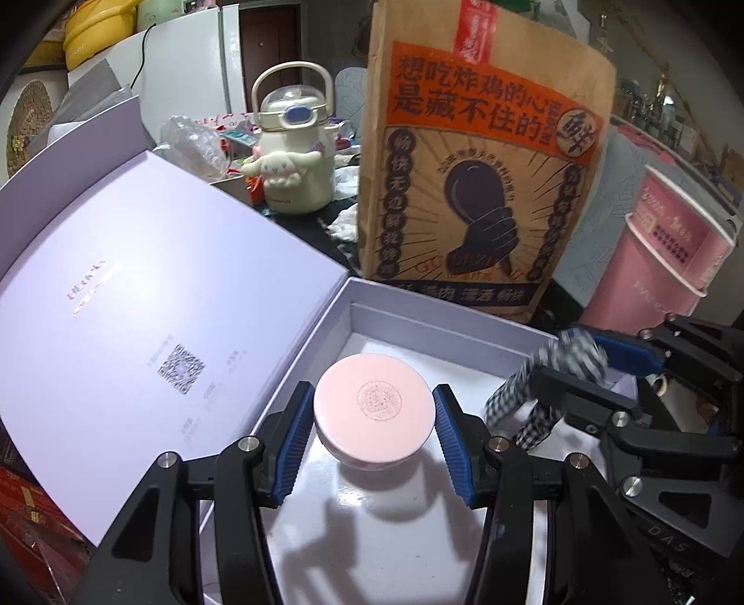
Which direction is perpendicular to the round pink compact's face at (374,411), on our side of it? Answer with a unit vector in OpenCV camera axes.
x=0.13, y=-0.70, z=-0.70

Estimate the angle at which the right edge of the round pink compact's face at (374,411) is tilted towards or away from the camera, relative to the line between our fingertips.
away from the camera by 7°

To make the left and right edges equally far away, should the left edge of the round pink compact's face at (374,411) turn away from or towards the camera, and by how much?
turn it away from the camera by 9°

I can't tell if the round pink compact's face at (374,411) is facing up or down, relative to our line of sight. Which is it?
up

